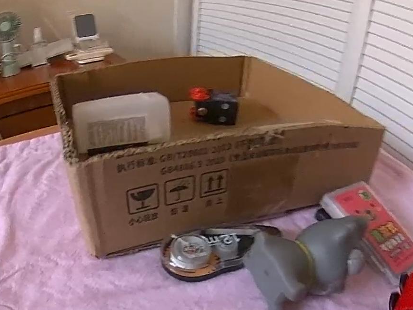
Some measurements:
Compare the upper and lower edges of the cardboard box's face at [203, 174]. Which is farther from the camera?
Lower

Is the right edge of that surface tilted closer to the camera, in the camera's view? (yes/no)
No

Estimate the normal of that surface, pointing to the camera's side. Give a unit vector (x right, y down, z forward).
x=0.42, y=0.45, z=-0.79

